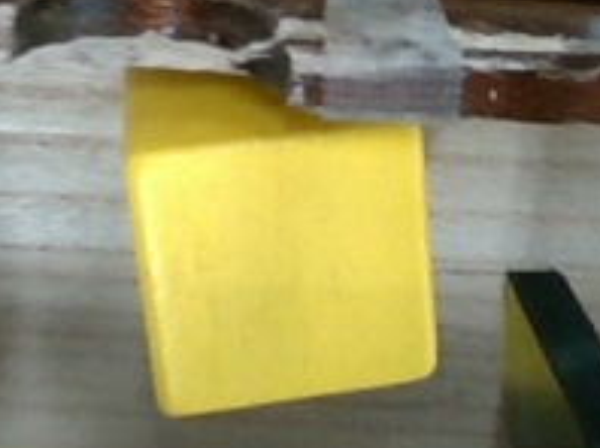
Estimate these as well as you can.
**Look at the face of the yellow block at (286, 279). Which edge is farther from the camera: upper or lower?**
Lower.

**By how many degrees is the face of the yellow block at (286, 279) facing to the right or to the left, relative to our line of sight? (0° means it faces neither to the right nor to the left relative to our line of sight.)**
9° right.

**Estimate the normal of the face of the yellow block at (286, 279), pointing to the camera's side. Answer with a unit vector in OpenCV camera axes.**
x=0.14, y=0.52, z=-0.85

